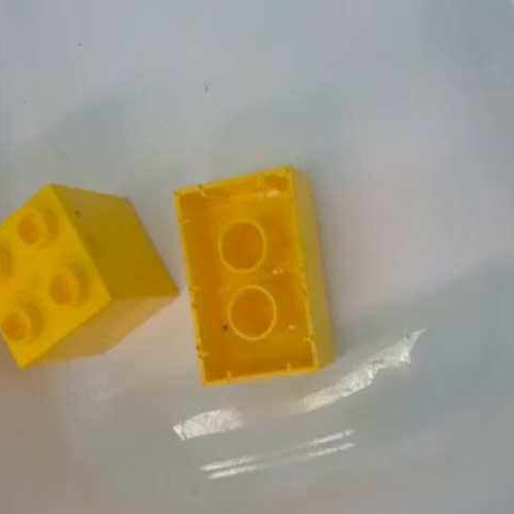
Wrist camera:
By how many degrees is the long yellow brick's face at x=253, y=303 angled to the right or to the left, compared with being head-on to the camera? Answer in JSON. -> {"direction": "left", "degrees": 17}
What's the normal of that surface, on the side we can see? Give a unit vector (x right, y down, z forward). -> x=-0.29, y=-0.03, z=-0.96
